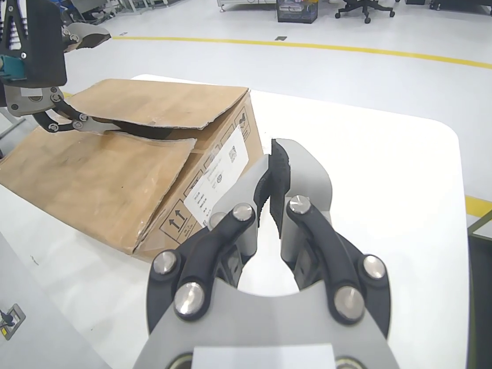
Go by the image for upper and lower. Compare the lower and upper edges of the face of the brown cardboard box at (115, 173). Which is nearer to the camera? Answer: Lower.
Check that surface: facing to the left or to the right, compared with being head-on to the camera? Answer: Left.
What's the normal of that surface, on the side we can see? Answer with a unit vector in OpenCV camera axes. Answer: (-0.27, -0.46, -0.84)
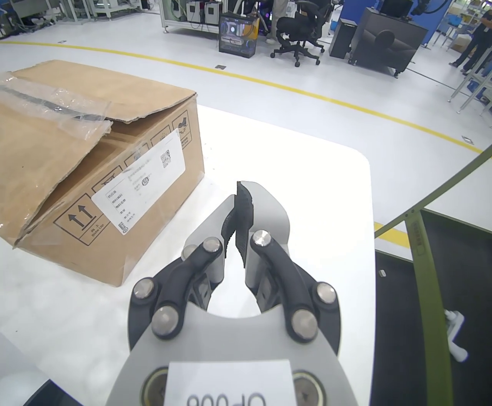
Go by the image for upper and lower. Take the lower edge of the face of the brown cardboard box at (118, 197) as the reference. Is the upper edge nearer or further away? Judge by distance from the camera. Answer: Nearer.
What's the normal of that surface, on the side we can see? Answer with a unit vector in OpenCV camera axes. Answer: (0.91, 0.37, -0.16)
